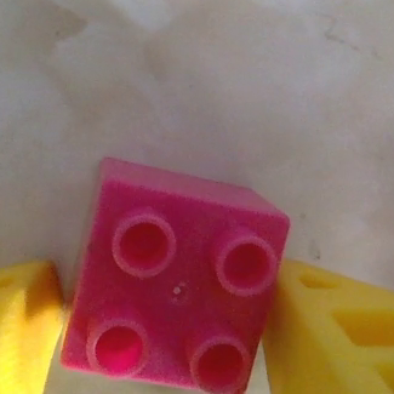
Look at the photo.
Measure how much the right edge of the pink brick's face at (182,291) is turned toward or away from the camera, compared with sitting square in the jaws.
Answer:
2° away.
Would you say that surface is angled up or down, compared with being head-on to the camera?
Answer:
Down.
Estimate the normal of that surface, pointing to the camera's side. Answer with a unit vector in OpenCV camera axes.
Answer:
[0.13, 0.28, -0.95]
